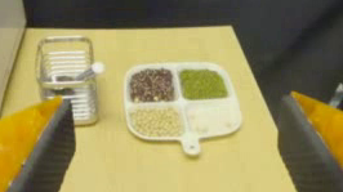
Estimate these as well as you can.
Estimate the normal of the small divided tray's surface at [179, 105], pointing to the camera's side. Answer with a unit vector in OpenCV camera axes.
x=0.04, y=-0.65, z=-0.76
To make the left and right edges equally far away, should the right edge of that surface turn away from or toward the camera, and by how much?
Turn it toward the camera by 4°.
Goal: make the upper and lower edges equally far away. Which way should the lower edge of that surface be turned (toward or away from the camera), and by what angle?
Turn it away from the camera by 39°.
